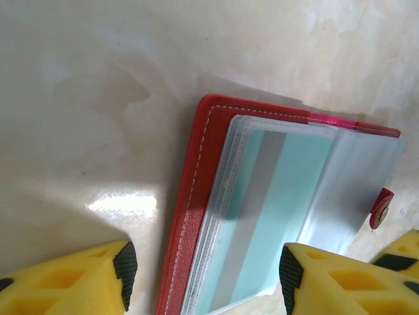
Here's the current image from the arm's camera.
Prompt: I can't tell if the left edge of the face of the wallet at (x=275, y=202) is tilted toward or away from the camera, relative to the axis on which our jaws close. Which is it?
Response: toward the camera

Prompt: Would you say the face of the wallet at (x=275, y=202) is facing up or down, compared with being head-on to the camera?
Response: down

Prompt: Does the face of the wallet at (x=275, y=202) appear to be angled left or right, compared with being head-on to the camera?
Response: right

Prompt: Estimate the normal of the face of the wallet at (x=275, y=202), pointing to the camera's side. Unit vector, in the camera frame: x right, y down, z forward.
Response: x=0.55, y=0.35, z=-0.76

